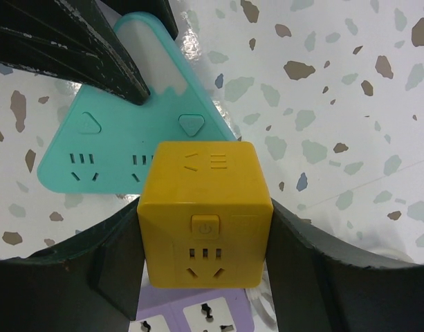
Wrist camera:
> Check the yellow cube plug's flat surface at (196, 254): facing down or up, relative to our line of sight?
down
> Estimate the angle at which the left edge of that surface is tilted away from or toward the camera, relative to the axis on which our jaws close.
0°
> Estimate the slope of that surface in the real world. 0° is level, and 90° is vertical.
18°
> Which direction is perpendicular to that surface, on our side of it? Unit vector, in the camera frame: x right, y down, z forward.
[0.01, 0.46, -0.89]
